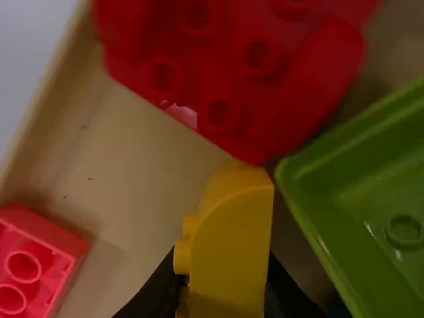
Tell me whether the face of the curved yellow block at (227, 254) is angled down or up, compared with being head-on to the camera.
down
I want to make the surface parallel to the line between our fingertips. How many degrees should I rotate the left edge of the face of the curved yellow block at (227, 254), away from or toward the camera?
0°
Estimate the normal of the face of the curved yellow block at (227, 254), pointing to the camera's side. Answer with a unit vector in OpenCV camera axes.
(-0.03, 0.19, -0.98)
